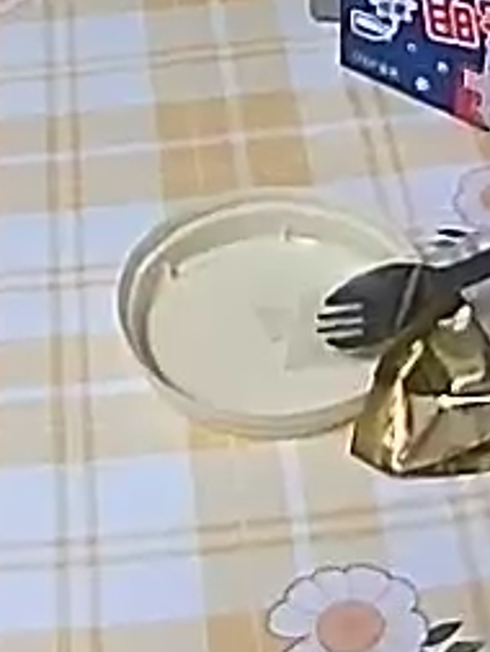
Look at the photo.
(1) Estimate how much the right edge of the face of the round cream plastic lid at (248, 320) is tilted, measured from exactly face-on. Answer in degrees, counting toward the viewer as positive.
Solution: 4
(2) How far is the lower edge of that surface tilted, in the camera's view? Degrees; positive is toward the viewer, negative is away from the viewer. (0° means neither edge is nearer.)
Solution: 41
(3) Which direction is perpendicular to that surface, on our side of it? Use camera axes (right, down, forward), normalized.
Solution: x=-0.05, y=-0.65, z=-0.76
